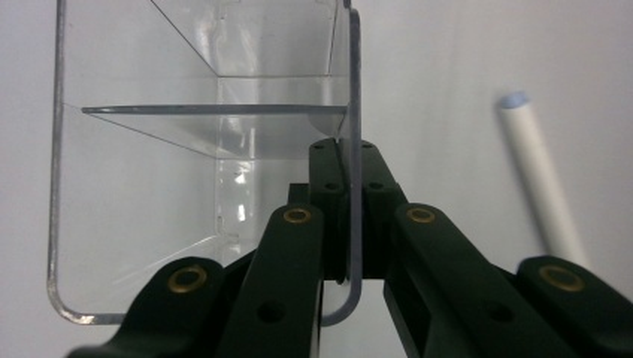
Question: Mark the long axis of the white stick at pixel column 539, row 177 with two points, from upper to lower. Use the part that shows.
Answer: column 510, row 94 and column 570, row 268

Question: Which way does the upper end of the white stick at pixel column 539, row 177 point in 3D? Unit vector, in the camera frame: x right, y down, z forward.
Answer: (-0.29, -0.96, 0.07)

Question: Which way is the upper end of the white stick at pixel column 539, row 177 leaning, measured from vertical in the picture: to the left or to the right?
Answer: to the left

